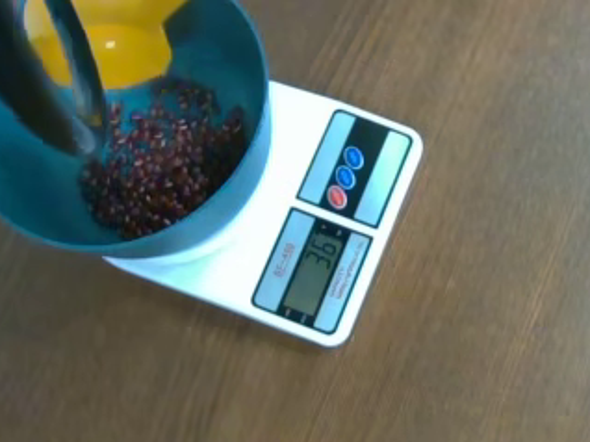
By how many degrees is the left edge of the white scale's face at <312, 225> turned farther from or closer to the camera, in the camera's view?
6° farther.
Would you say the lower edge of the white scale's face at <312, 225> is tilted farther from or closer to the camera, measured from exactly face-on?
Closer.
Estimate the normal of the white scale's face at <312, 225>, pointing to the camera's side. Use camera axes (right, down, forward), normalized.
[-0.13, -0.35, -0.93]
